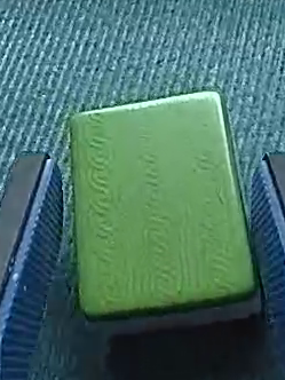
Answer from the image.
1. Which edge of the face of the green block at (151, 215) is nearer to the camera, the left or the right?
Right
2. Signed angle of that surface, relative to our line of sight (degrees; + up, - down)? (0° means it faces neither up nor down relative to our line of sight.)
19
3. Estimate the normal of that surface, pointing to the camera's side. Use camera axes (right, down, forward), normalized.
[-0.18, -0.35, -0.92]
